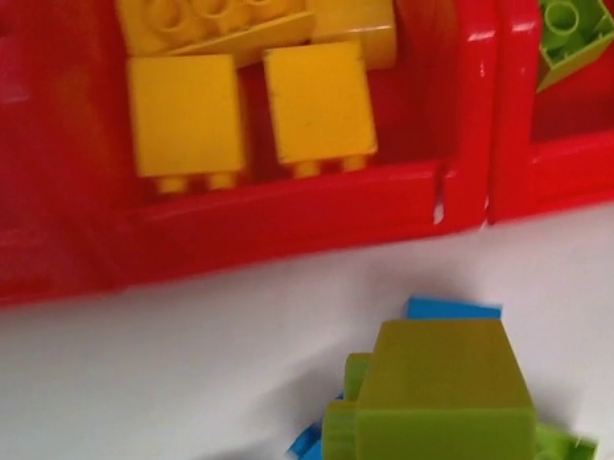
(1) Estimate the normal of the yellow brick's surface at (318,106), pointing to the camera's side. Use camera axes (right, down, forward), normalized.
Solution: x=-0.12, y=-0.24, z=-0.96
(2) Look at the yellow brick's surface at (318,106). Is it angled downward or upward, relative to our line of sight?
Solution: upward
